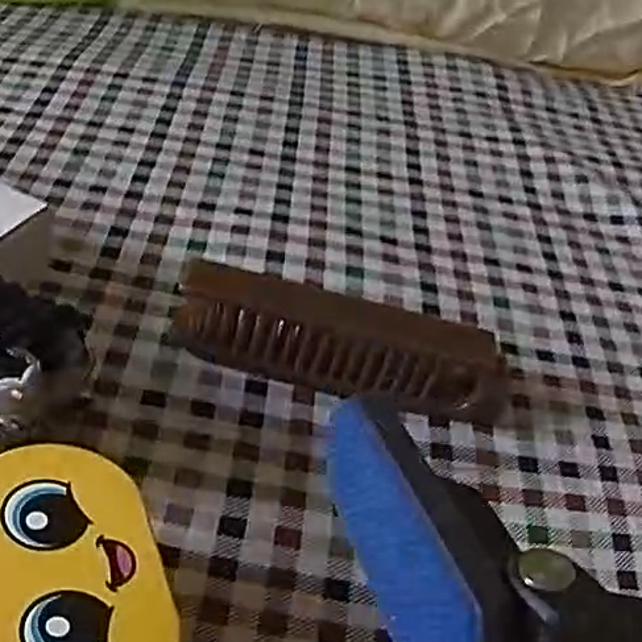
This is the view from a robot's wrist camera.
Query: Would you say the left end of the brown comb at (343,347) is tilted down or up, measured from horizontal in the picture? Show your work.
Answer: Ends: left (176,302); right (509,388)
Result: Up.
